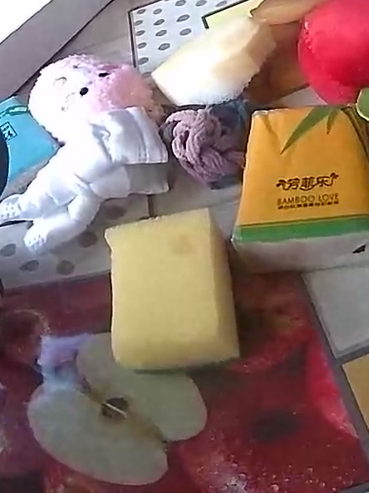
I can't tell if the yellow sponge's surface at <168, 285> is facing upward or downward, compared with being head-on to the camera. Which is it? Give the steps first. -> Normal (right, down, forward): x=-0.33, y=-0.45, z=-0.83
Result: upward
